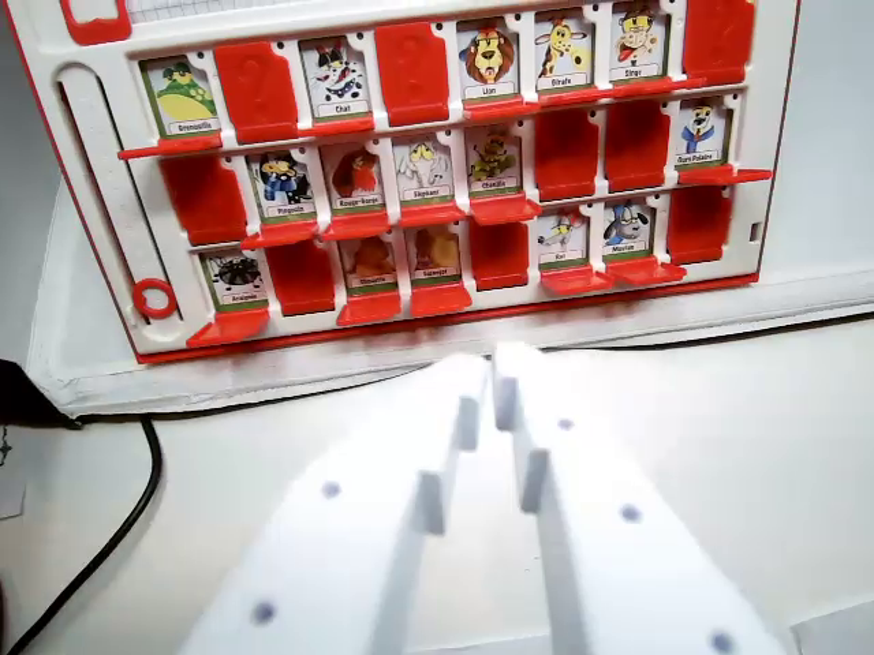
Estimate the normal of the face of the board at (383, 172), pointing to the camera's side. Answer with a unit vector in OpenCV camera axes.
[0.07, 0.44, -0.90]
